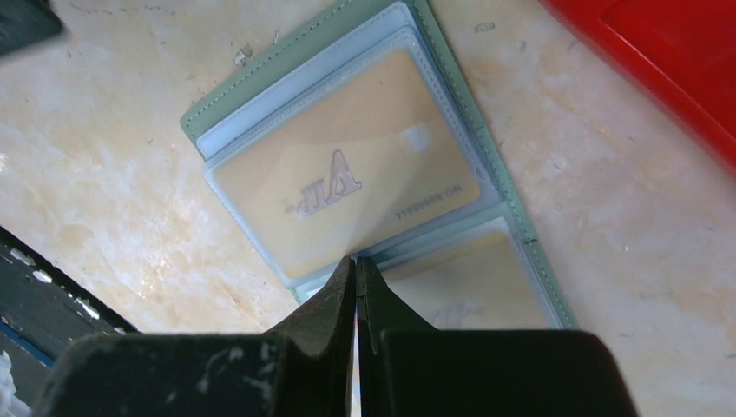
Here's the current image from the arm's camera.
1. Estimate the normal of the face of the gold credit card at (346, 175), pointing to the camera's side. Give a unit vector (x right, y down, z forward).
x=-0.20, y=0.34, z=-0.92
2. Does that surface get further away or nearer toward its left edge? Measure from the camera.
Further away.
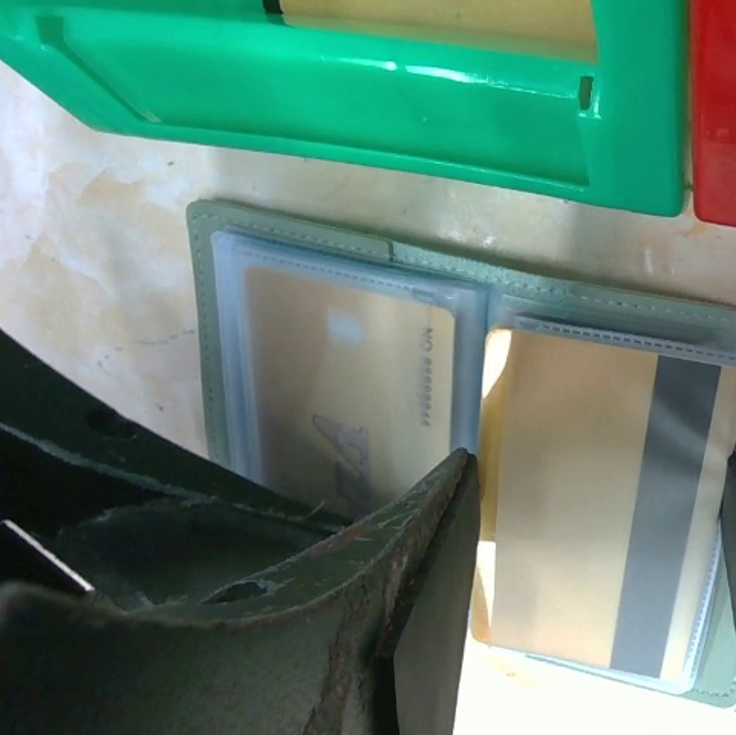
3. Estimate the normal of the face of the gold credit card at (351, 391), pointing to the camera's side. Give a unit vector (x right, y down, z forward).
x=-0.59, y=0.22, z=-0.78
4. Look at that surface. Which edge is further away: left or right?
The left edge.
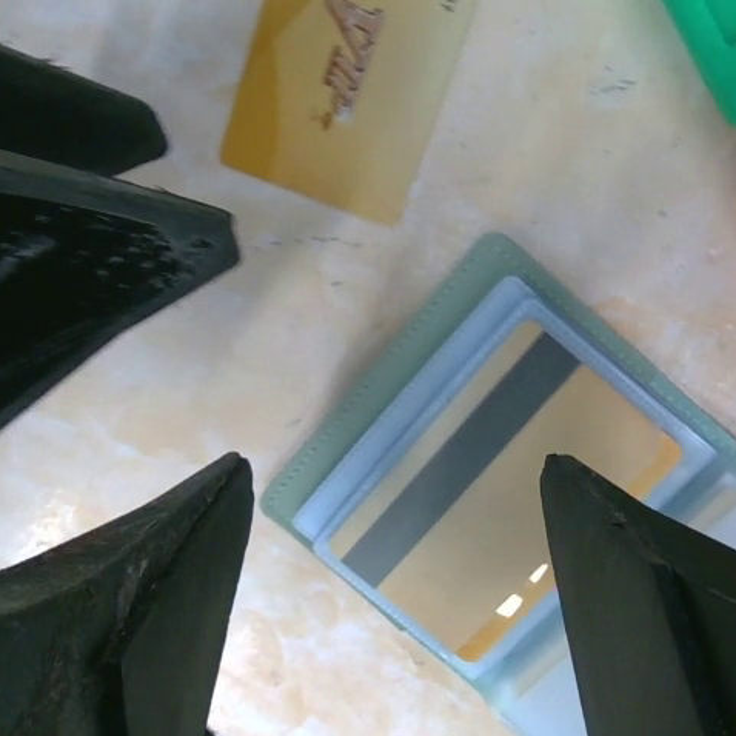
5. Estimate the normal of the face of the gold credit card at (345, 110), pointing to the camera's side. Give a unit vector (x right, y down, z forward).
x=-0.22, y=0.16, z=-0.96
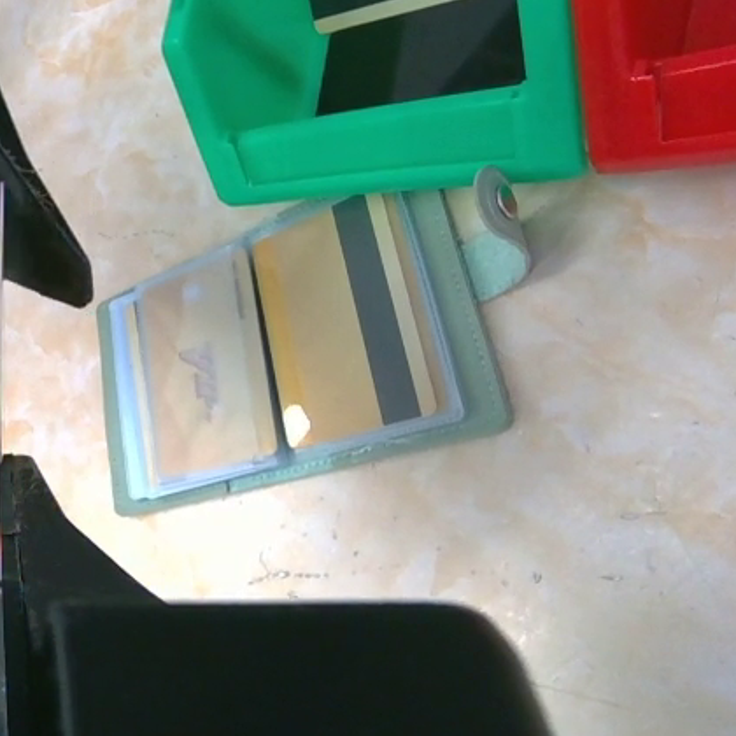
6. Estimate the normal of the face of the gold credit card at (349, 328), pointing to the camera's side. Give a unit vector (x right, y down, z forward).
x=-0.41, y=-0.18, z=-0.89
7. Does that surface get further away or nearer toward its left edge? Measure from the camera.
Further away.
